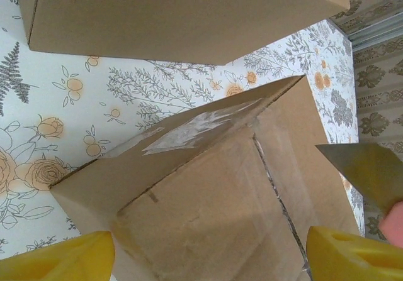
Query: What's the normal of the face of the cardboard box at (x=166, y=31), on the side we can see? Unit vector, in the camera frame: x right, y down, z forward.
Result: x=0.16, y=0.99, z=0.03
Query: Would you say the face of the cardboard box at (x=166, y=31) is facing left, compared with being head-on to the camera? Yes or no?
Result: No
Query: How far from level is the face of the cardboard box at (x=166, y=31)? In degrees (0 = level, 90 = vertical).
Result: 88°
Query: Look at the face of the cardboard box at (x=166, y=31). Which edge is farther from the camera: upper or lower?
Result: The lower edge
